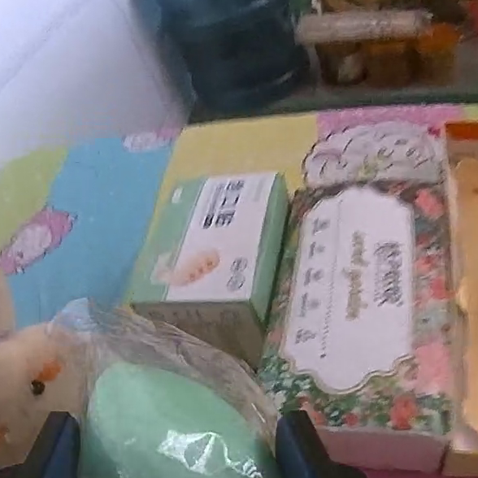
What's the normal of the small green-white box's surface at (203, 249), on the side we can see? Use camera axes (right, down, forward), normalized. [-0.33, -0.64, -0.69]
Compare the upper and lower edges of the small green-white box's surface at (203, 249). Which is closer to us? the lower edge
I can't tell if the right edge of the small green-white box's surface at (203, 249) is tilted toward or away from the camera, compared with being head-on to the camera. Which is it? toward the camera
